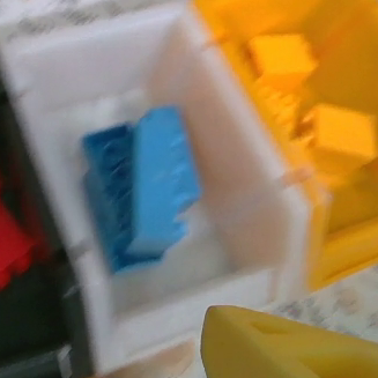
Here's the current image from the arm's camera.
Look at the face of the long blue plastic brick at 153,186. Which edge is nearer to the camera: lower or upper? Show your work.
Normal (right, down, forward): [0.32, -0.33, -0.89]
Result: Lower

